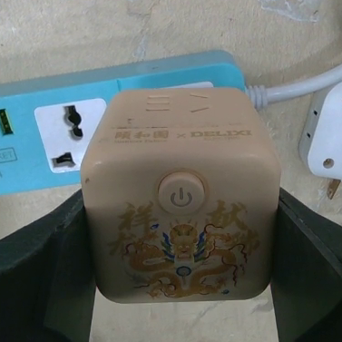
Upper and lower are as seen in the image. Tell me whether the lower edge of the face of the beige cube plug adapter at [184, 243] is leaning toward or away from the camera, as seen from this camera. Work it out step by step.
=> Normal (right, down, forward): [-0.02, 0.39, -0.92]
Result: away
